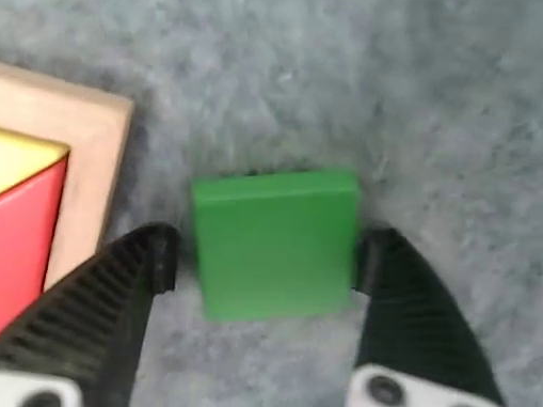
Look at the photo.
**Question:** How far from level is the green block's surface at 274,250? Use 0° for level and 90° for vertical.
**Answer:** 4 degrees

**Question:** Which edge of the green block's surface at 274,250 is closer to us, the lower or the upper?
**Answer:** Upper

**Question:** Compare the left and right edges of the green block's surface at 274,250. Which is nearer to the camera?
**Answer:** Left

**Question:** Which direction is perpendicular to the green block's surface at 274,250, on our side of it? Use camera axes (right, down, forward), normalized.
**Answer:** [0.14, 0.52, -0.84]

